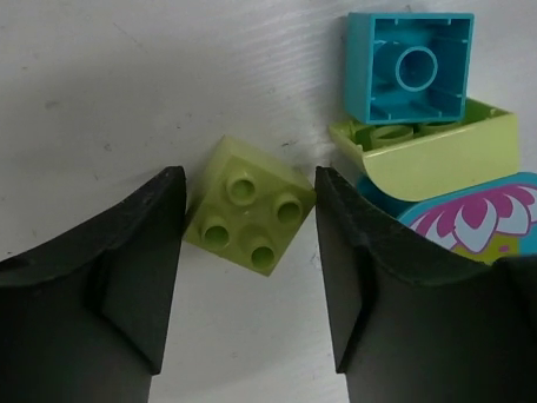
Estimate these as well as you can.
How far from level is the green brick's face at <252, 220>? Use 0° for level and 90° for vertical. 4°
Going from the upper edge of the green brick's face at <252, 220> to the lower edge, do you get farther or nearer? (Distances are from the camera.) Farther
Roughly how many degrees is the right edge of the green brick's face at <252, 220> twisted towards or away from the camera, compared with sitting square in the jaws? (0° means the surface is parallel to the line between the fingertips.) 8° away from the camera
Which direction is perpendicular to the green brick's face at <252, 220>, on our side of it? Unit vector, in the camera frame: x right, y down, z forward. (0.15, 0.35, -0.92)
